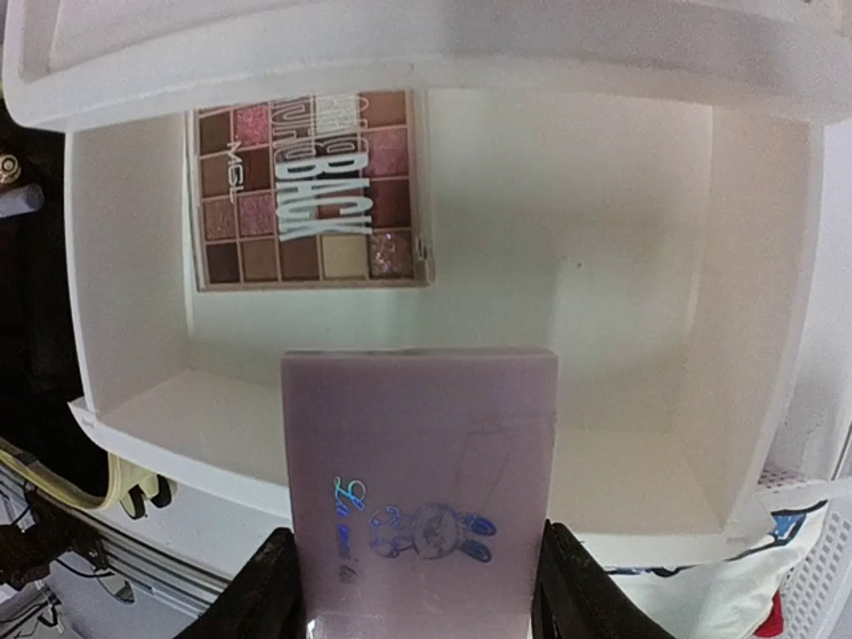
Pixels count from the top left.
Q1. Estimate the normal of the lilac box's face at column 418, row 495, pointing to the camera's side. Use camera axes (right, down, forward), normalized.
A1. (0.00, 0.03, -1.00)

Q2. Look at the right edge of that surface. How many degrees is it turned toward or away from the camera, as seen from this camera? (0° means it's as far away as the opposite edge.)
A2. 1° toward

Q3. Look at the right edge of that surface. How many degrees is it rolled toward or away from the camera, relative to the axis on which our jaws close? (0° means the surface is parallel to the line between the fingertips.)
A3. 1° toward

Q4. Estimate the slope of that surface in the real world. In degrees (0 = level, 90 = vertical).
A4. 15°

